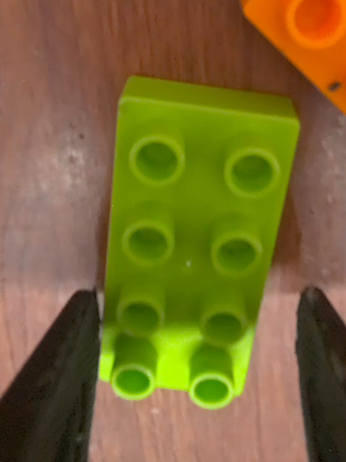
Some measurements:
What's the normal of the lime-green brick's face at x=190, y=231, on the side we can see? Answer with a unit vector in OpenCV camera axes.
[-0.04, 0.58, -0.81]
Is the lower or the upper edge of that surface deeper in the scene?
Lower
